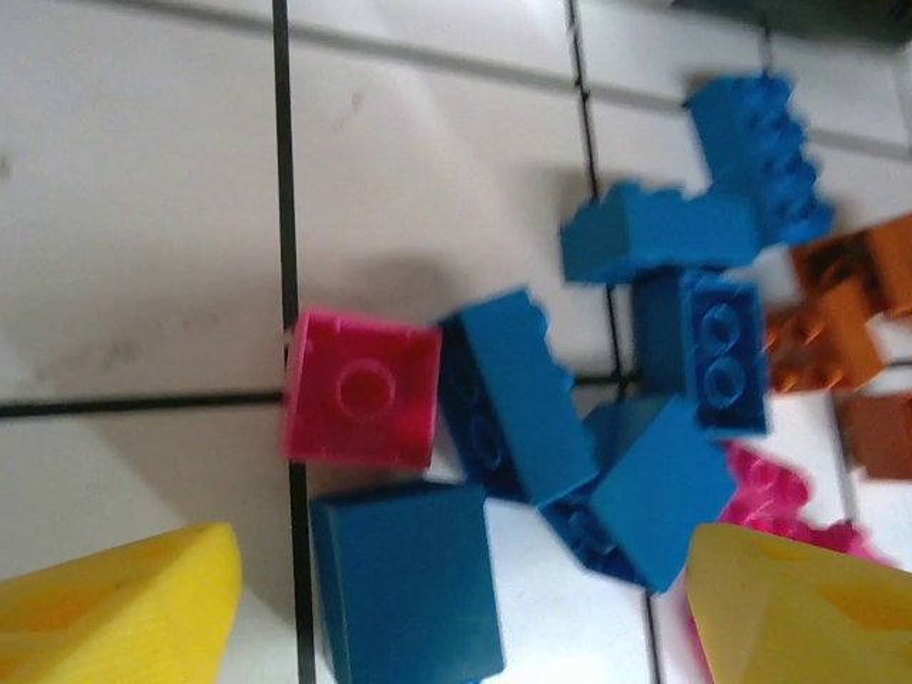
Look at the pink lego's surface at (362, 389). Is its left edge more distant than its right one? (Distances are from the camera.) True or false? false
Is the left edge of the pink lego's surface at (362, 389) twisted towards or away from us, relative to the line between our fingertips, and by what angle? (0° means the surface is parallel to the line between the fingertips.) towards by 24°
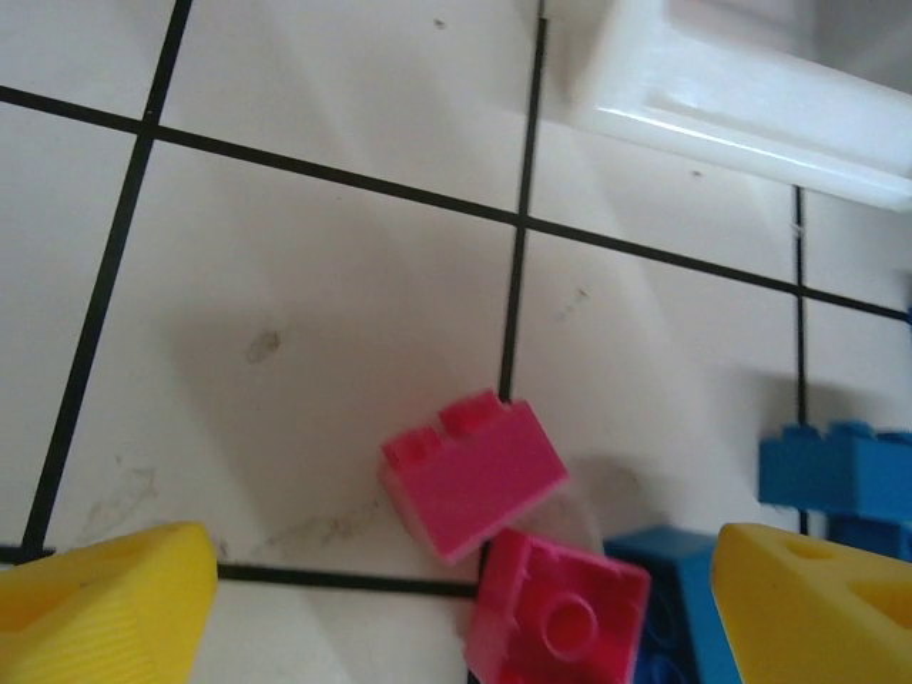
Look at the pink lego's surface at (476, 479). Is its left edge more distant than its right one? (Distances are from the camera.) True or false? false
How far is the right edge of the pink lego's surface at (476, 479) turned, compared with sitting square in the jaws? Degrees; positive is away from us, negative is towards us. 14
